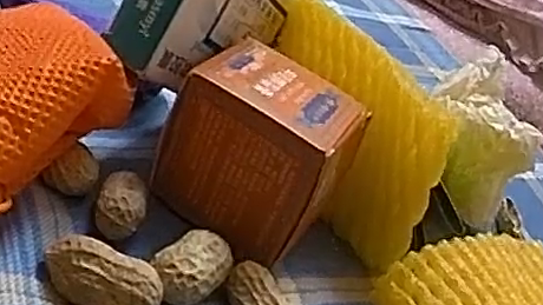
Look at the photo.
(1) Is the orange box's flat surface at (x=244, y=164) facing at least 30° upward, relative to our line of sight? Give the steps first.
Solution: Normal (right, down, forward): x=-0.35, y=0.33, z=-0.88
Result: No
